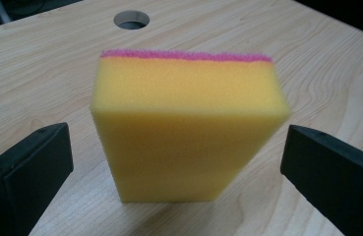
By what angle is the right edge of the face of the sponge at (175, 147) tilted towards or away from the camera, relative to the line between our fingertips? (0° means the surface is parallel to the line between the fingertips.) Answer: 1 degree away from the camera
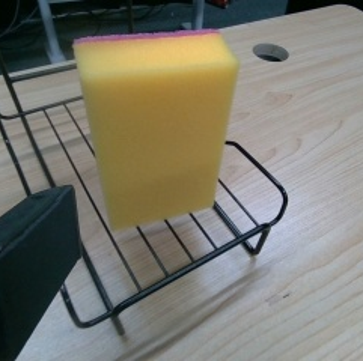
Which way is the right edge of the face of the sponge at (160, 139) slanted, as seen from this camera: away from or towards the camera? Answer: away from the camera
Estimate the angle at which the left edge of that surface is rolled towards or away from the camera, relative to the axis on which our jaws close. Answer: 16 degrees towards the camera
